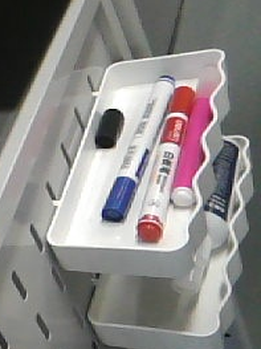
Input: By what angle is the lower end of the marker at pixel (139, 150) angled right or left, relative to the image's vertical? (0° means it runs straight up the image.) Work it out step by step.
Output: Ends: lower (110, 221); upper (168, 75)
Result: 22° left
